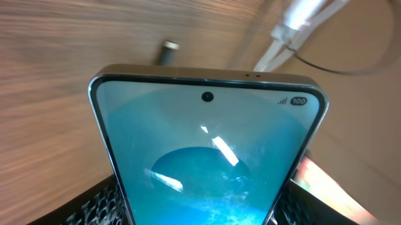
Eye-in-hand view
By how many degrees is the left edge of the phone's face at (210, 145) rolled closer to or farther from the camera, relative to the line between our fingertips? 1 deg farther
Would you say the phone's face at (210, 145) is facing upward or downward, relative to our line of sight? down
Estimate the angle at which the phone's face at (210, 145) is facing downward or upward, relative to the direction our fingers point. 4 deg down
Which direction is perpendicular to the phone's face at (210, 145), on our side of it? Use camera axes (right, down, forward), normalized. x=-0.03, y=0.50, z=-0.87
